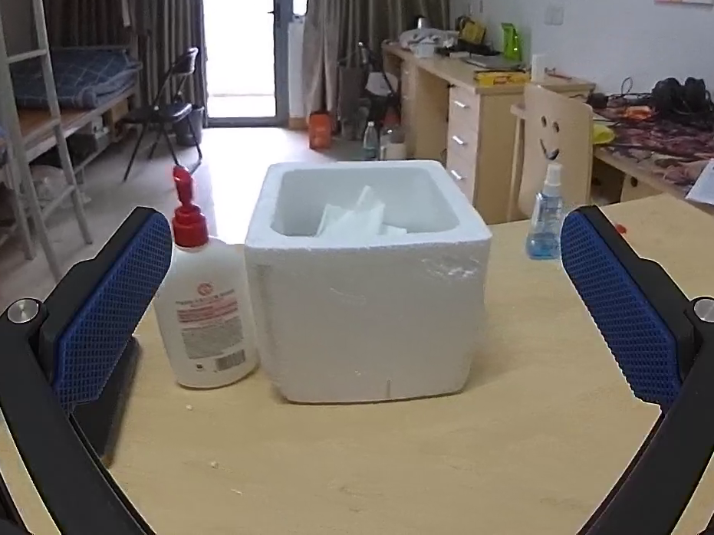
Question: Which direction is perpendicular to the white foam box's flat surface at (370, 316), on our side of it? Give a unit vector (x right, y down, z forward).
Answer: [0.08, 0.53, -0.84]

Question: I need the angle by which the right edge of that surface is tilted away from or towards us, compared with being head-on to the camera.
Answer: 8° away

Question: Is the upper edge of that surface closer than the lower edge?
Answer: yes

